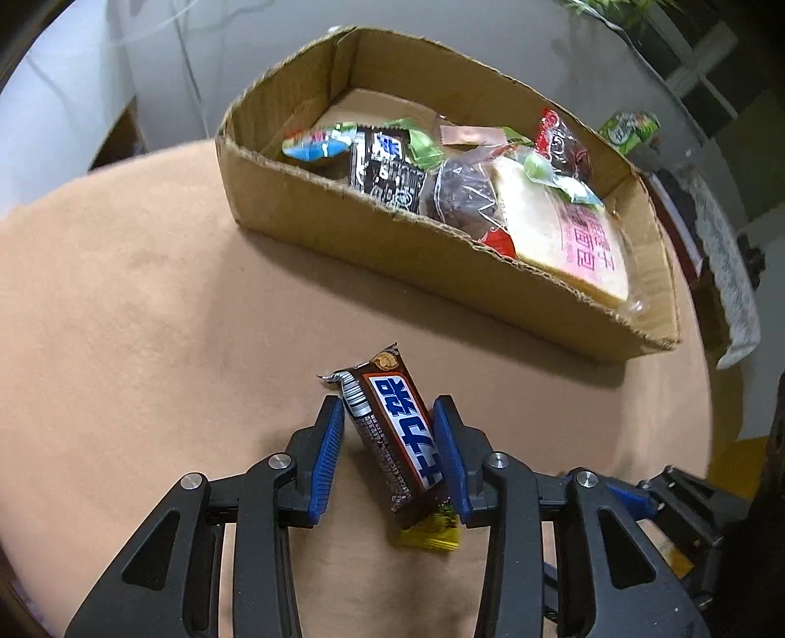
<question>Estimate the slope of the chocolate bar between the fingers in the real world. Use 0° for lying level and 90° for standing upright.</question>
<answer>1°</answer>
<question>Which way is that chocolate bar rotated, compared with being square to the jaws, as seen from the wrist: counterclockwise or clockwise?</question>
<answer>counterclockwise</answer>
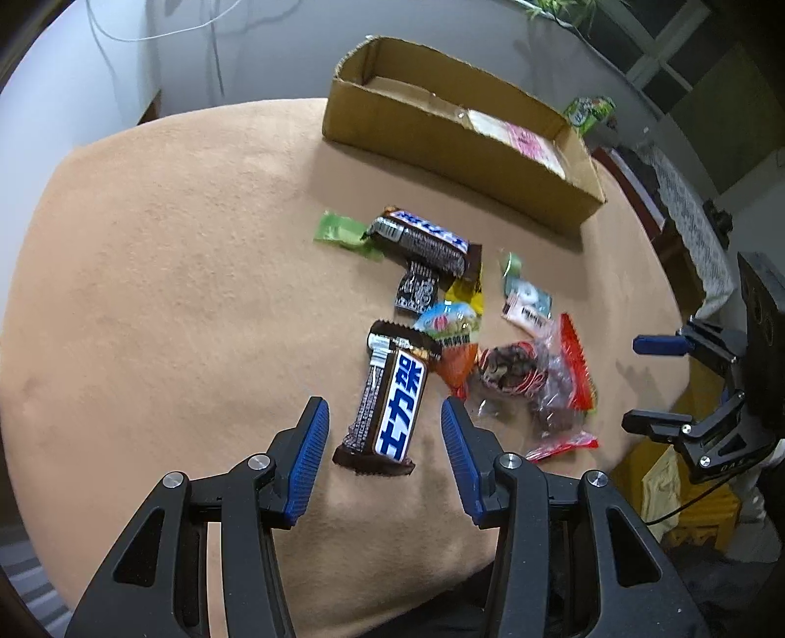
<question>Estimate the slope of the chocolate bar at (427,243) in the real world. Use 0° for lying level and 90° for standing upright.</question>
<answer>3°</answer>
